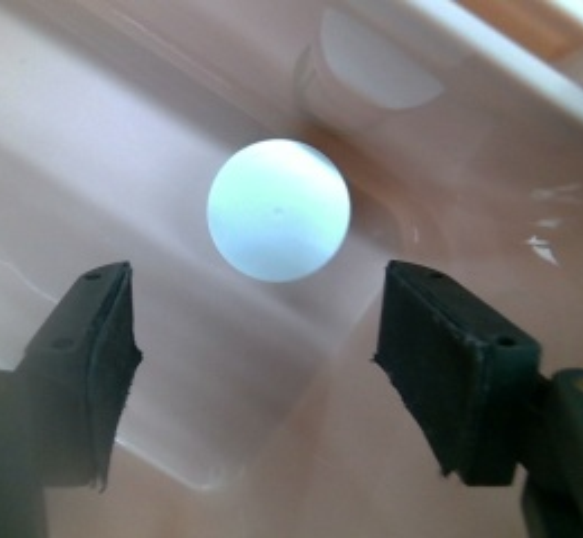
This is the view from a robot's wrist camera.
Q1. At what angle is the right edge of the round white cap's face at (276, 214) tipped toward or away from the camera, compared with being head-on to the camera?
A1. Away by 3°

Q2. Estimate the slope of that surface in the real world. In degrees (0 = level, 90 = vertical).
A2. 2°

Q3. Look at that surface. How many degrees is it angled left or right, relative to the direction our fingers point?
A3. Left by 5°

